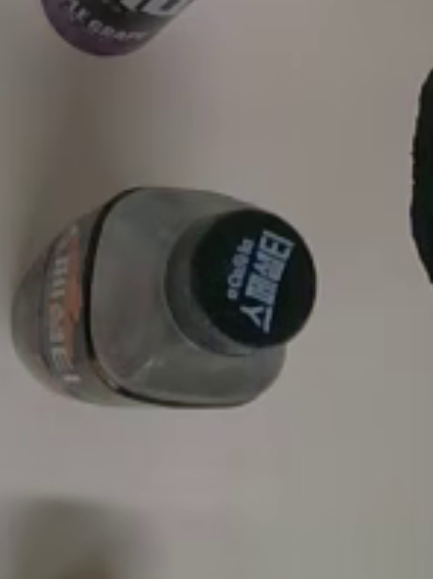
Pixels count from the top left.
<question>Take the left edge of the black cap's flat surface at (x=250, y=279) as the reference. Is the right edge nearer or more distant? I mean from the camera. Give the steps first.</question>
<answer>Normal (right, down, forward): (0.37, -0.10, -0.92)
Result: more distant</answer>
